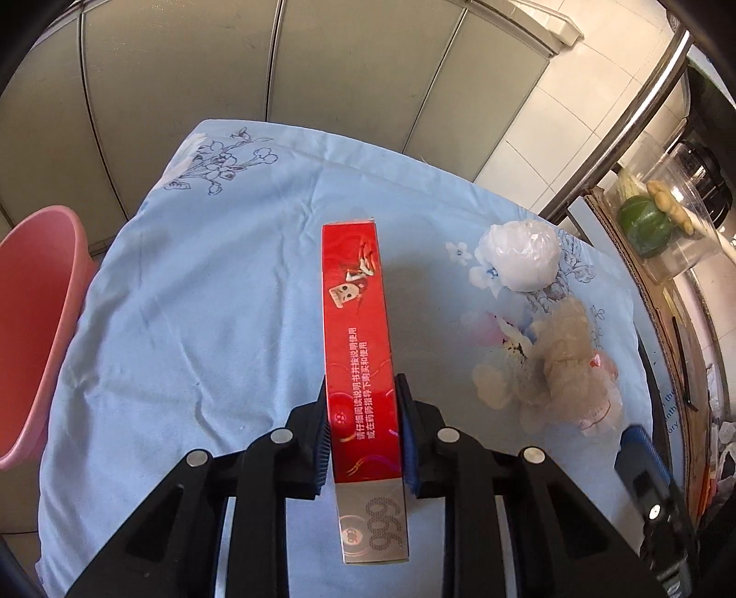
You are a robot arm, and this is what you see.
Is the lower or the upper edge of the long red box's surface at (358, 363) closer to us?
the lower edge
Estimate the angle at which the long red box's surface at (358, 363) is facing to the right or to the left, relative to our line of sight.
0 deg
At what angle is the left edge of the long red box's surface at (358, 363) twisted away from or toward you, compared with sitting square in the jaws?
toward me by 1 deg
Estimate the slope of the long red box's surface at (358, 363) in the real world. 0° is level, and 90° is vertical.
15 deg
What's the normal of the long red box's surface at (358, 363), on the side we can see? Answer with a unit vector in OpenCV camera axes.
[0.03, -0.41, -0.91]
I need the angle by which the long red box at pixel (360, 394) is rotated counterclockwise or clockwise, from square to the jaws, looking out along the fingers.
counterclockwise by 7 deg
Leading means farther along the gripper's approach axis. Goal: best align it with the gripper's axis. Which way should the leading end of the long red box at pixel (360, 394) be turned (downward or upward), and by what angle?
turn it downward by 55 deg
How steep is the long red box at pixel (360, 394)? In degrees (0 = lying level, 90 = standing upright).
5 deg
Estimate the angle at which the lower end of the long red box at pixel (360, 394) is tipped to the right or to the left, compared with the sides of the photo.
to the right by 6 deg
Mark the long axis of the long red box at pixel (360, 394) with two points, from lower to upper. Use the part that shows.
(379, 563) and (344, 222)
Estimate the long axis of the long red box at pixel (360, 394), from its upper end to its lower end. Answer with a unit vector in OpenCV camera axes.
[0.10, 0.92, -0.38]
